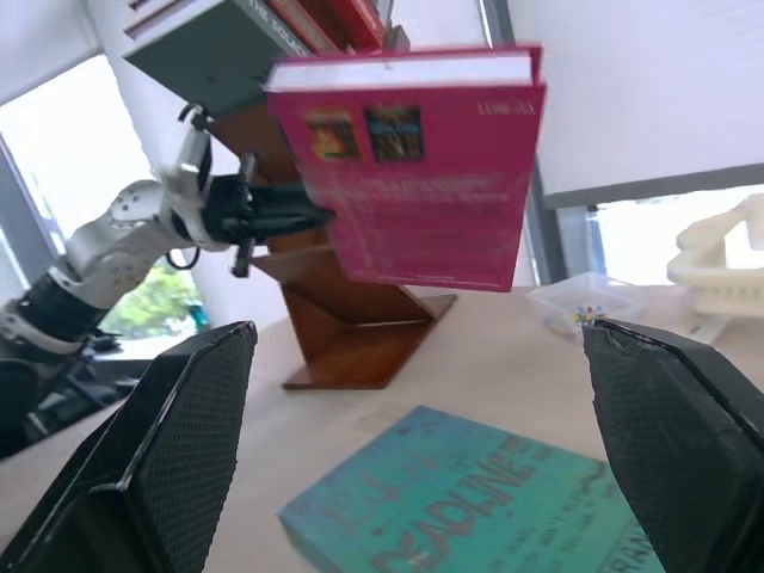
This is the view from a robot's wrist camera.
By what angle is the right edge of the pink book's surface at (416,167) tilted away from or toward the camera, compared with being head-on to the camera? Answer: 14 degrees toward
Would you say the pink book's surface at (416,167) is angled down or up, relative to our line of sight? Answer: down
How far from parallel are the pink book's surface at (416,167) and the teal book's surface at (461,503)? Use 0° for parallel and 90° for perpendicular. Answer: 56 degrees
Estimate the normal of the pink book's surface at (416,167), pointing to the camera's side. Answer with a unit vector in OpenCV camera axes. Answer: x=-0.22, y=0.83, z=-0.51
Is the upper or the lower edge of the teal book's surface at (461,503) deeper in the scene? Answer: upper
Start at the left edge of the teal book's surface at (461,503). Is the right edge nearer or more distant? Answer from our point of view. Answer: nearer
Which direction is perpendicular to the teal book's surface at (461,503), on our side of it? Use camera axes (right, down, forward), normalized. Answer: x=-0.23, y=-0.93, z=-0.30
